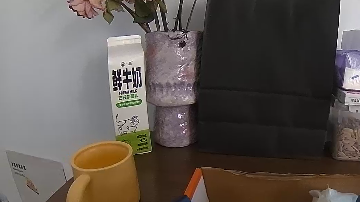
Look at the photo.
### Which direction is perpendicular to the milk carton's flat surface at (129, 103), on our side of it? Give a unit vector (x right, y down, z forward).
[0.31, 0.19, -0.93]

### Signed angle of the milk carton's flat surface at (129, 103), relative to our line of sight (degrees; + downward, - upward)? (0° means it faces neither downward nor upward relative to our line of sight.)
11

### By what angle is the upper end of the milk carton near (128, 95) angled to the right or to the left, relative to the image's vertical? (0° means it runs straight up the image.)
4° left.

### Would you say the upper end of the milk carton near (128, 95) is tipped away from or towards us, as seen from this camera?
Towards.

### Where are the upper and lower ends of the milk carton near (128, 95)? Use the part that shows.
(126, 35) and (134, 154)

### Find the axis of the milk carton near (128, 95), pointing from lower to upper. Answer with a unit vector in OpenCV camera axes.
[-0.05, -0.98, -0.19]

